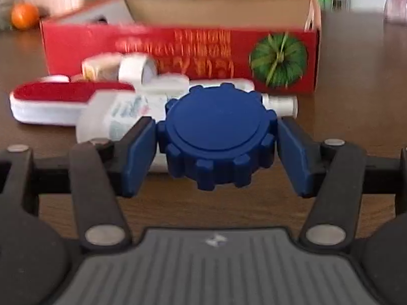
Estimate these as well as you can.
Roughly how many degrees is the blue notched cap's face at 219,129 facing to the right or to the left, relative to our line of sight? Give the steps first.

Normal (right, down, forward): (-0.05, -0.53, -0.84)
Result: 1° to the left.

